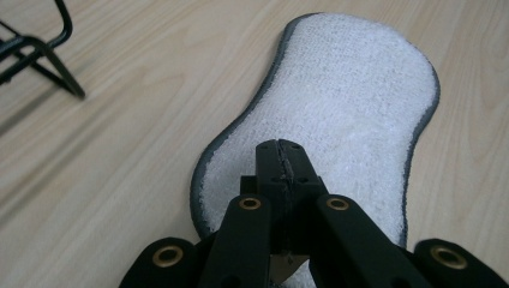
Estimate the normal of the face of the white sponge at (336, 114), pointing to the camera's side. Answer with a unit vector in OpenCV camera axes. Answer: (0.11, -0.37, -0.92)
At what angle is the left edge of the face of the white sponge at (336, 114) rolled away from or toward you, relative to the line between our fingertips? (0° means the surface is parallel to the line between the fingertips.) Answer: 6 degrees toward
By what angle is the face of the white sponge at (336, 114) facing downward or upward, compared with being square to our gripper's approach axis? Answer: 40 degrees up
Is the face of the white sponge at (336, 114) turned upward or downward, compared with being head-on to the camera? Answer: Up
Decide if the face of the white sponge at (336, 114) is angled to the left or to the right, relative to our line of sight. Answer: Right
